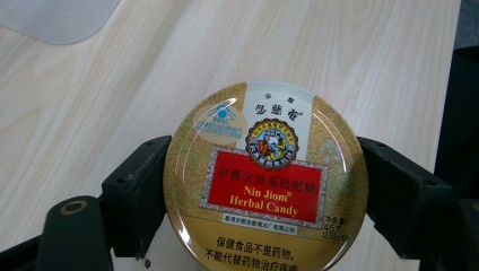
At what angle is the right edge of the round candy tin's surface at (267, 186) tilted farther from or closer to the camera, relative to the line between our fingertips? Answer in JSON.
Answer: {"direction": "none", "degrees": 0}
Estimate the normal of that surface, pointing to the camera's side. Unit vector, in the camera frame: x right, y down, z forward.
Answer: (-0.01, -0.17, -0.99)
